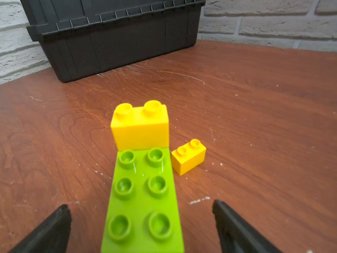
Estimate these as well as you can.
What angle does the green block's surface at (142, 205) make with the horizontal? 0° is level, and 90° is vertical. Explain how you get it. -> Normal (right, down, forward): [-0.02, -0.77, -0.63]
Up: [-0.01, -0.76, -0.65]
Result: 2 degrees
